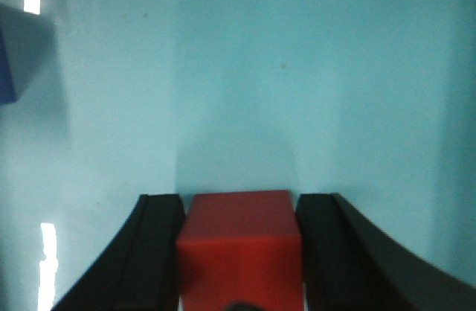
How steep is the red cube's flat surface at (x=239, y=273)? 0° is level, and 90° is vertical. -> 6 degrees
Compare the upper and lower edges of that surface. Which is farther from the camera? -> the lower edge
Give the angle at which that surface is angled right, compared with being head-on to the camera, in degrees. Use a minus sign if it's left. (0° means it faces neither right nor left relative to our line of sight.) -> -1
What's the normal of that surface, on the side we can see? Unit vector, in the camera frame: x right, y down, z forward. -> x=-0.01, y=0.33, z=-0.94
